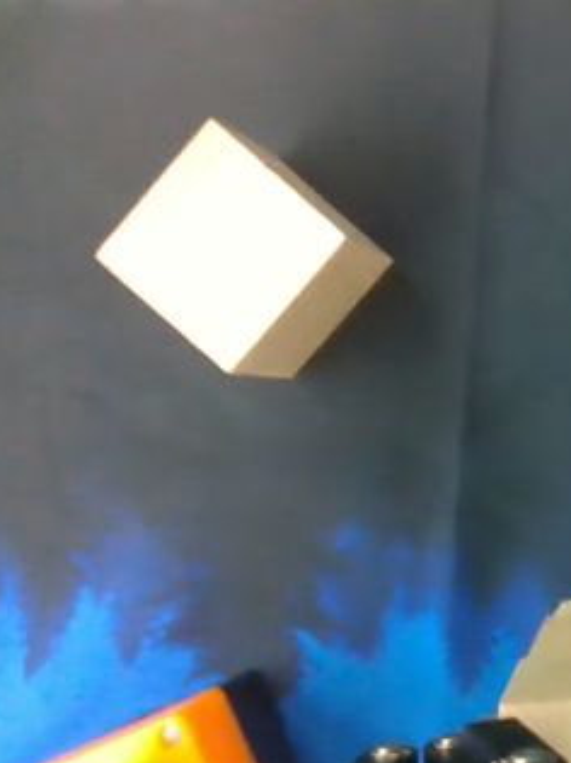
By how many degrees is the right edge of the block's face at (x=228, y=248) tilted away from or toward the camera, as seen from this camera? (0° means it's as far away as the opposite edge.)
22° toward
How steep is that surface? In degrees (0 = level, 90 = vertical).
0°
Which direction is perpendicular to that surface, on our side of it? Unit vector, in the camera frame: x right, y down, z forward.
(-0.34, -0.02, -0.94)
